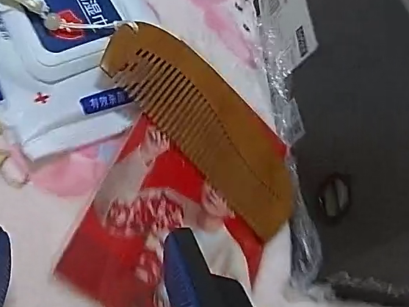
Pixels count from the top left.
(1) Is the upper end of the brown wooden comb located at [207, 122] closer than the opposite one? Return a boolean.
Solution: true
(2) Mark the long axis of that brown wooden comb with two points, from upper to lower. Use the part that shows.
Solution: [118, 27] and [291, 219]
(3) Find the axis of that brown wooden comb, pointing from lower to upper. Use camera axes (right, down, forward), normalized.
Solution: [-0.64, -0.69, -0.33]
